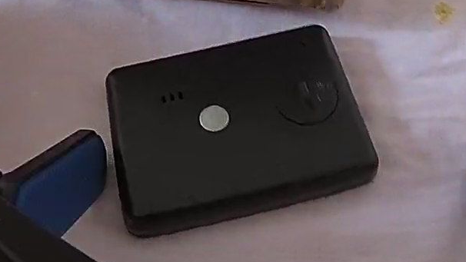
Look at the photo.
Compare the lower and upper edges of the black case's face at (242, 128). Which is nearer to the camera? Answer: lower
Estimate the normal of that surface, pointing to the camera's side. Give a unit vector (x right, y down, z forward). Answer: x=-0.08, y=-0.47, z=-0.88
